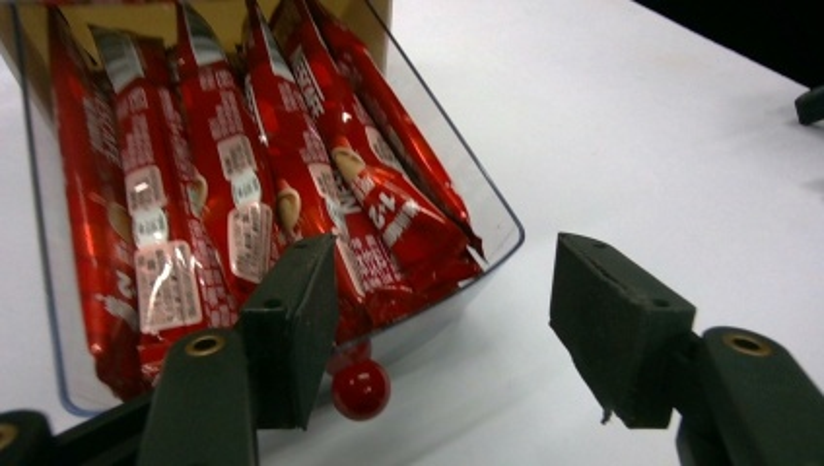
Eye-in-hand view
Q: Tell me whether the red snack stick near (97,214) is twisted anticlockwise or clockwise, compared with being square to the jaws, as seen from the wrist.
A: Anticlockwise.
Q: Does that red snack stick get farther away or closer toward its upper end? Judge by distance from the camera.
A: Farther away.
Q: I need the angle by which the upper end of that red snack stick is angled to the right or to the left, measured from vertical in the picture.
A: 8° to the left.
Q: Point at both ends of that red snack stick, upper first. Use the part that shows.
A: (67,10) and (123,399)
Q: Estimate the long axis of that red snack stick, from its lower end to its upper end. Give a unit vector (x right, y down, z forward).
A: (-0.43, -0.79, 0.43)
